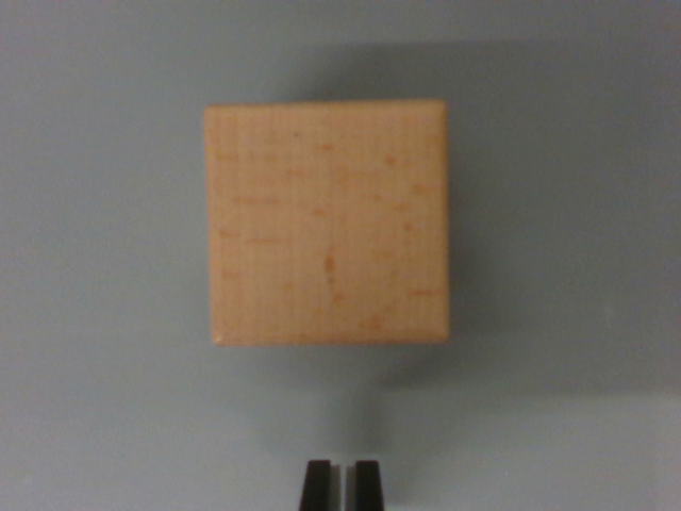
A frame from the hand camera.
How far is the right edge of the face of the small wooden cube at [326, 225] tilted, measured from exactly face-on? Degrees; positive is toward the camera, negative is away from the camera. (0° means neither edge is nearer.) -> 3
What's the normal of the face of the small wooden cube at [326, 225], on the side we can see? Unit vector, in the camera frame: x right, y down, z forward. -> [-0.02, 0.04, -1.00]
